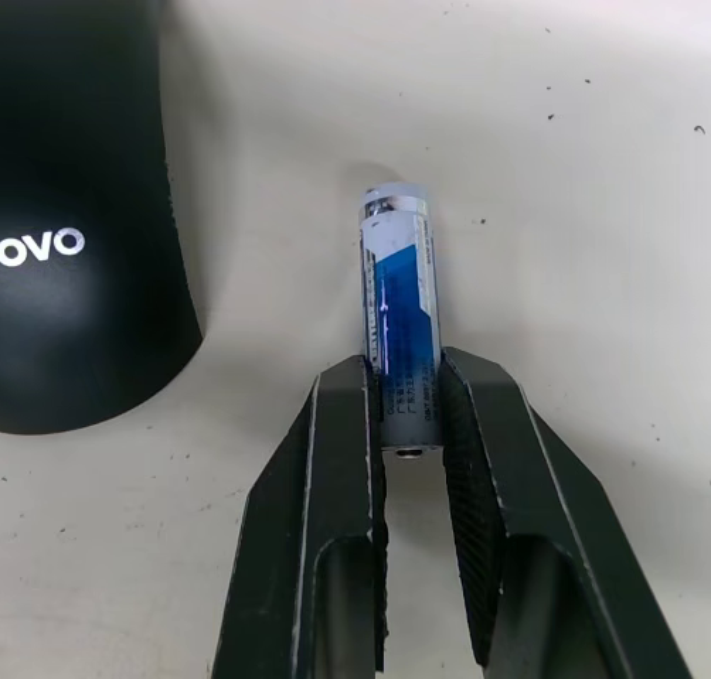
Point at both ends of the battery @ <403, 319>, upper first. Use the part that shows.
<394, 182> and <411, 454>
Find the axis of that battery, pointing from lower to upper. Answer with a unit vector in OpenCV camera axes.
[-0.04, -0.97, 0.23]
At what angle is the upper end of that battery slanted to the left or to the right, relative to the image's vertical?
left by 3°
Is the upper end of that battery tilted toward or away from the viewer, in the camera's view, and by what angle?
away by 16°
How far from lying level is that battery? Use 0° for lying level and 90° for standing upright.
1°
